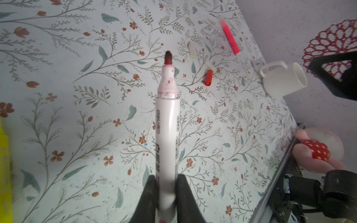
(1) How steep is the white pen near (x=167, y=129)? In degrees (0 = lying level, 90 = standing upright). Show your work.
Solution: Ends: lower (x=166, y=222); upper (x=168, y=51)
Axis, upper to lower (right, down, forward): [-0.02, 0.99, 0.15]
Up: [0.51, -0.23, -0.83]
Result: 21 degrees.
